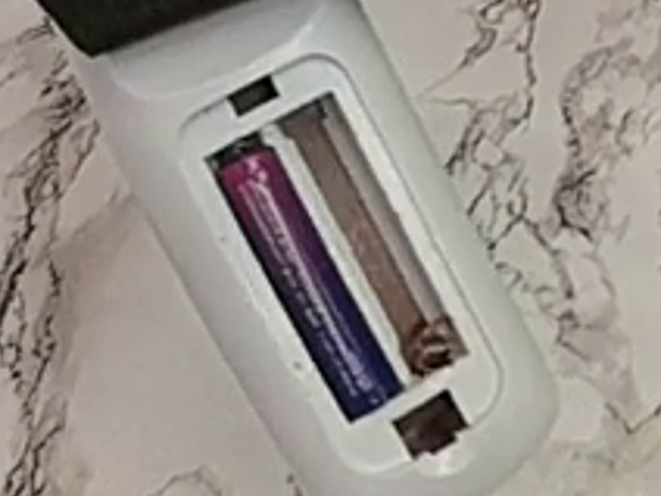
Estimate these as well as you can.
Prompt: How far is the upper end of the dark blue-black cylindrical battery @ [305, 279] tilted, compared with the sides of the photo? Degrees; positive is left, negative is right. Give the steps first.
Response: Ends: upper [237, 148]; lower [377, 409]
Result: 28

